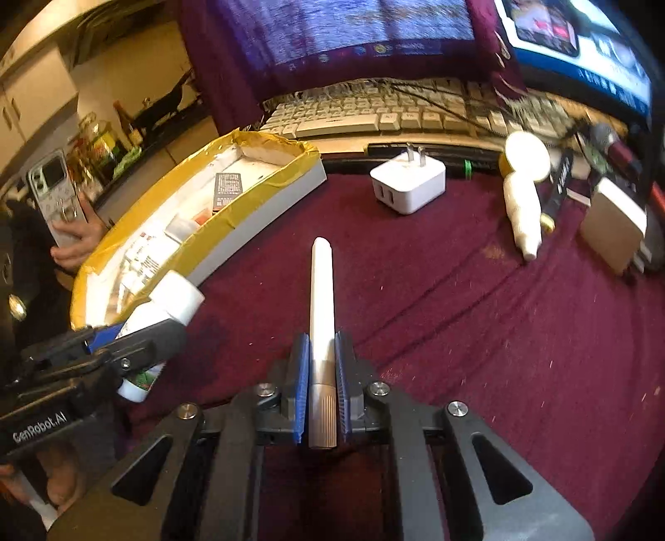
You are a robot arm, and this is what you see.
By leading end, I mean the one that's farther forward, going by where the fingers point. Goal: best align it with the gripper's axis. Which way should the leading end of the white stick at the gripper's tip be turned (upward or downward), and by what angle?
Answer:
Turn it 27° down.
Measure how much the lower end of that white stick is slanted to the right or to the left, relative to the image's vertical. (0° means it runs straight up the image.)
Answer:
1° right.
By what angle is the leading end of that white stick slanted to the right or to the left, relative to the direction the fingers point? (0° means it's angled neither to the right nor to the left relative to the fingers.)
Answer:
0°.
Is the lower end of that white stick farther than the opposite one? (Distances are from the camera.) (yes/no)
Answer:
No.
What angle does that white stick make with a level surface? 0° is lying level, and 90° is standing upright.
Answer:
10°.
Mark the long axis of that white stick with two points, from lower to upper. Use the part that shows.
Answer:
(323, 448) and (321, 237)
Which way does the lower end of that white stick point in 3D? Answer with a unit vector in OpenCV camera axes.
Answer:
(0.04, 0.65, -0.76)
